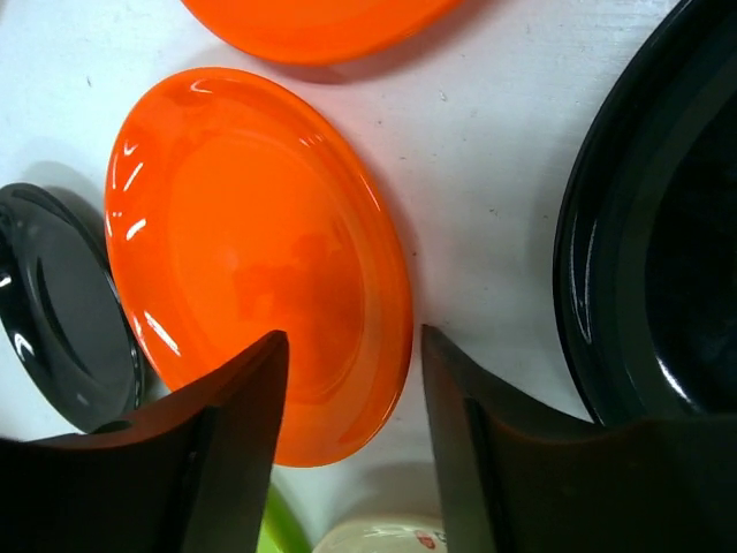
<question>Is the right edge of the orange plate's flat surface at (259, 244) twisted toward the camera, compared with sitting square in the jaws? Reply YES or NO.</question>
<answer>YES</answer>
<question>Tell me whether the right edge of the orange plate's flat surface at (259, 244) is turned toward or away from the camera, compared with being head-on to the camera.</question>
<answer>toward the camera</answer>
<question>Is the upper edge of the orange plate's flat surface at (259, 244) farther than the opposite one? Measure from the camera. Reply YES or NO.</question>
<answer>NO</answer>
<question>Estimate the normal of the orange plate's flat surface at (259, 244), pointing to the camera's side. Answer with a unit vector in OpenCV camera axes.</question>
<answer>(-0.50, 0.30, -0.81)</answer>
